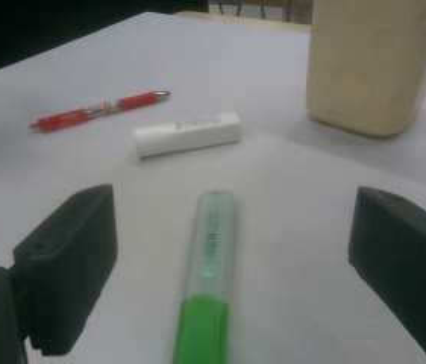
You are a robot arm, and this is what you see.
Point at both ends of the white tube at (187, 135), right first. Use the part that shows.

(239, 127) and (135, 142)

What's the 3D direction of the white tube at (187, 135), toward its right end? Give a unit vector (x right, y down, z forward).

(0.98, -0.16, 0.15)

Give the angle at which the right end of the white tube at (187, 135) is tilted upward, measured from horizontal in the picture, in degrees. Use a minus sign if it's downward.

9

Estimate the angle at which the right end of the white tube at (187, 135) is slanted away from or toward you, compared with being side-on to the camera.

Away from me by 5 deg.

